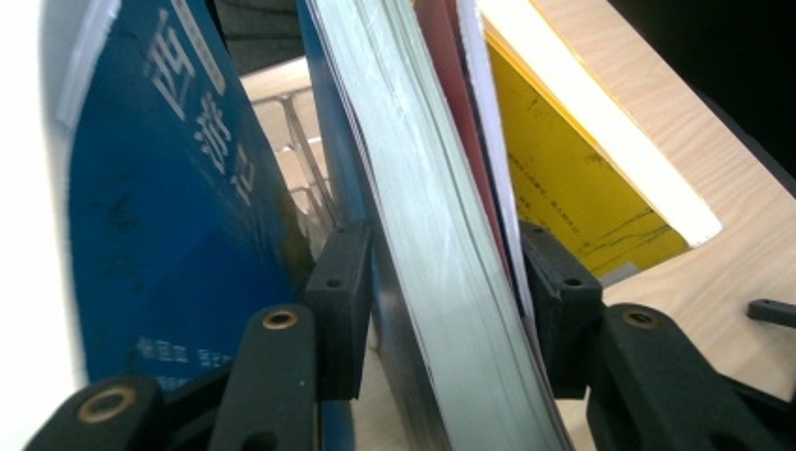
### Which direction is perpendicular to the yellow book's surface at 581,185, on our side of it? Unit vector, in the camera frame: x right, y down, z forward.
[-0.78, 0.47, -0.42]

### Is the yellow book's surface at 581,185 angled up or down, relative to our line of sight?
Down

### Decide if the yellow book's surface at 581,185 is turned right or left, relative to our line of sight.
Left

